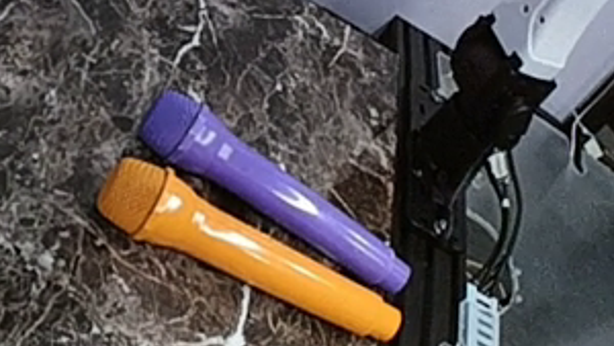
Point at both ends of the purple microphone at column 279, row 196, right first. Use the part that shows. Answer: column 405, row 284 and column 151, row 109
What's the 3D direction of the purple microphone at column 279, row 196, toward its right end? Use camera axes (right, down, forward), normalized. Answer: (0.78, 0.54, 0.33)
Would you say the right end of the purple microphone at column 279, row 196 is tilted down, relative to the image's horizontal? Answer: yes
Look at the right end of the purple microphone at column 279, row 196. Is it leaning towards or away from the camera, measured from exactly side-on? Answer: away
